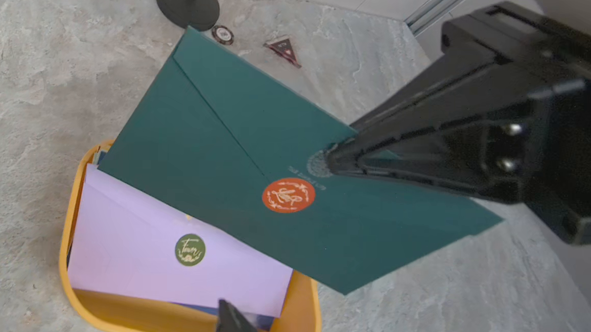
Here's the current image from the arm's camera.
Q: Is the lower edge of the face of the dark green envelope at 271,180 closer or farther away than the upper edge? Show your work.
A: Normal (right, down, forward): [0.18, 0.66, -0.73]
Result: Farther away
